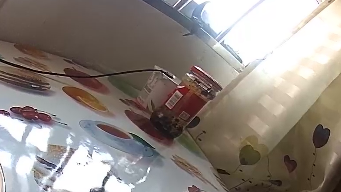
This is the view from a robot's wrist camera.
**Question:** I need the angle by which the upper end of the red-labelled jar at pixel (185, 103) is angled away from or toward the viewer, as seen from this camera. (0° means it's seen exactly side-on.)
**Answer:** Toward the viewer by 8 deg

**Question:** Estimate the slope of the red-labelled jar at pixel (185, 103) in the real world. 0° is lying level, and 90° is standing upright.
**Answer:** 90 deg

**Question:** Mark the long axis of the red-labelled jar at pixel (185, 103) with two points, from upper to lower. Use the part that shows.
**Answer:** (210, 76) and (160, 131)

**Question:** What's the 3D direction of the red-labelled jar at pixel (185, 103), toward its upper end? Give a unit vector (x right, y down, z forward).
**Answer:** [0.62, -0.77, -0.15]

